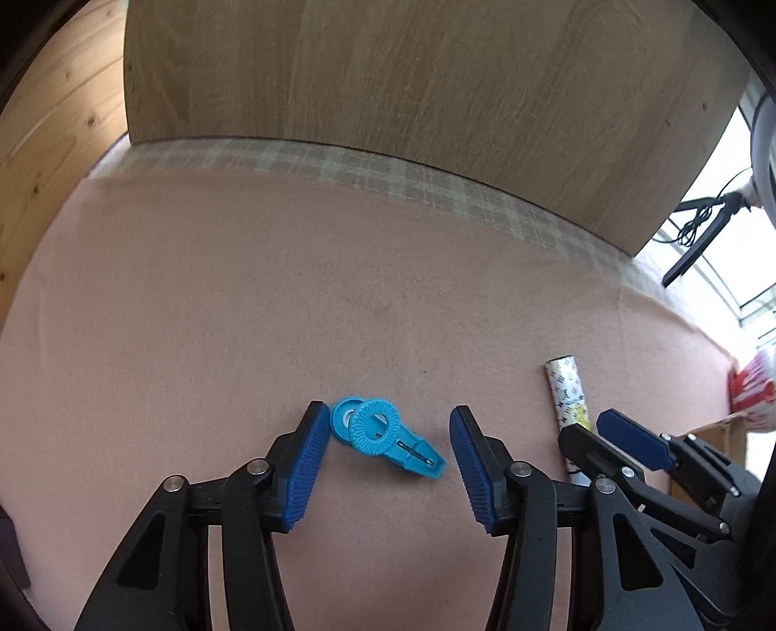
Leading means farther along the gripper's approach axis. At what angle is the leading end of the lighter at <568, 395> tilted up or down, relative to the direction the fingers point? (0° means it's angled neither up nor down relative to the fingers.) Up by 55 degrees.
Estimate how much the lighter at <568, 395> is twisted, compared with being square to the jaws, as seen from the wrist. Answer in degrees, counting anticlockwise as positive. 13
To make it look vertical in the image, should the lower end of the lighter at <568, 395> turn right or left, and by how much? Turn it left by 14 degrees.
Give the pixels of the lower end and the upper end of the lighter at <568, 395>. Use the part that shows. <577, 434> and <558, 357>
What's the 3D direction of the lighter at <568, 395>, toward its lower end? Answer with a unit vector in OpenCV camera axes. [0.18, 0.91, -0.38]
